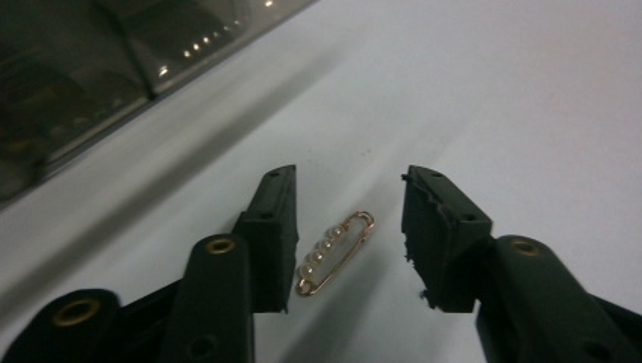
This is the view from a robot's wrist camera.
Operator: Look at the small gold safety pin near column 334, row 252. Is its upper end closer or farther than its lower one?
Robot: farther
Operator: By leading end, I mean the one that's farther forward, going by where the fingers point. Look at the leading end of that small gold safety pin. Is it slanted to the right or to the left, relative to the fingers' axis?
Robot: right
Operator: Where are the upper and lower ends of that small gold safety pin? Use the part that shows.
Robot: column 370, row 214 and column 296, row 291
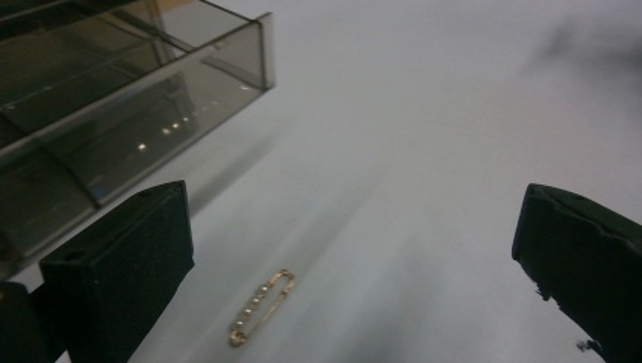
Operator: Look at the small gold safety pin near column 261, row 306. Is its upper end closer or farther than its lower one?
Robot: farther
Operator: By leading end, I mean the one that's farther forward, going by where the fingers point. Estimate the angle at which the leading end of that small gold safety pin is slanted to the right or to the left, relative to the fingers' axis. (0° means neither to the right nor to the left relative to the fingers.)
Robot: 40° right
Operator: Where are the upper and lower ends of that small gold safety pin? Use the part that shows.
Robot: column 291, row 272 and column 229, row 343
